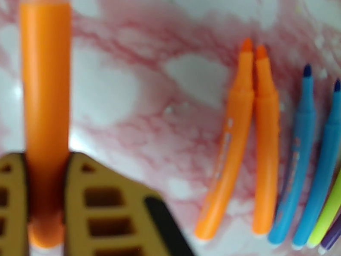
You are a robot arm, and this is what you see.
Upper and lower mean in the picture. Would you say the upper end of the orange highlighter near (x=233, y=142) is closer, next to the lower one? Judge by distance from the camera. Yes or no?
yes

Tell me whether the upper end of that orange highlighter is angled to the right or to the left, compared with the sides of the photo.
to the right

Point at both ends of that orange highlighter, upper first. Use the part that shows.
(x=247, y=38) and (x=202, y=240)

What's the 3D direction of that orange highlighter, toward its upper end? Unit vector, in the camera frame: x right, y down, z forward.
(0.12, -0.96, -0.25)

